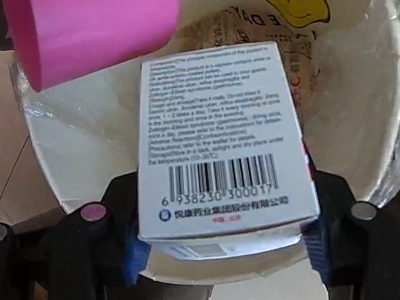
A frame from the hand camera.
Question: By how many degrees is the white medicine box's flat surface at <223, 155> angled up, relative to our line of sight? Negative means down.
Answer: 22

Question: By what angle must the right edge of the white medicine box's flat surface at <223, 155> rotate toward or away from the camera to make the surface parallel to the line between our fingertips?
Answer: Turn it away from the camera by 3 deg.

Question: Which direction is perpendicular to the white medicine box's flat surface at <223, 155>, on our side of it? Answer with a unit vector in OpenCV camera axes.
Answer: x=-0.11, y=-0.39, z=-0.92

